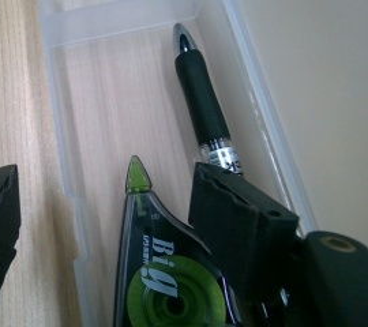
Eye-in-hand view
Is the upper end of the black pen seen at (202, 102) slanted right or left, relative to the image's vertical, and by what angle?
18° left
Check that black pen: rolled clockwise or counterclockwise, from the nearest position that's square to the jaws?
counterclockwise
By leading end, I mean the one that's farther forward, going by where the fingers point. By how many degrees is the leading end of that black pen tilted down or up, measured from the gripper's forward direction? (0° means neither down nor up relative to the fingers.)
57° up
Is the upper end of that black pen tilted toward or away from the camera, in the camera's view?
away from the camera
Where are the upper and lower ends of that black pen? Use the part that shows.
(177, 24) and (226, 177)
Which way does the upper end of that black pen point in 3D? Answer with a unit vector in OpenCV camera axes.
[-0.25, -0.95, 0.18]
